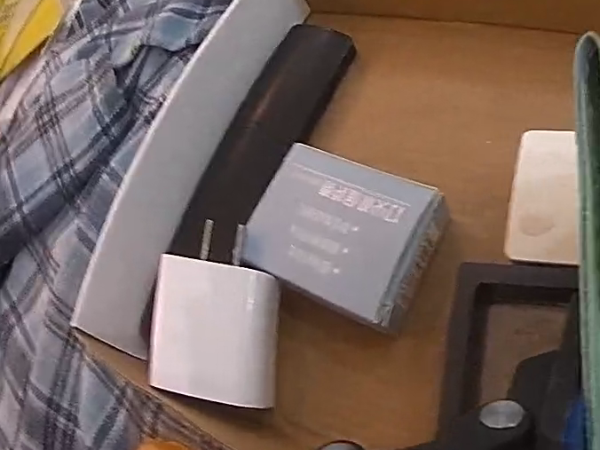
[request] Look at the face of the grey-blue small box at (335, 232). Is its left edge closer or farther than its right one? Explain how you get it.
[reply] Normal (right, down, forward): [-0.48, -0.42, -0.77]
Result: Farther
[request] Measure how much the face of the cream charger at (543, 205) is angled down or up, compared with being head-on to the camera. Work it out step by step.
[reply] Normal (right, down, forward): [-0.49, -0.37, -0.79]
Result: Up by 24 deg
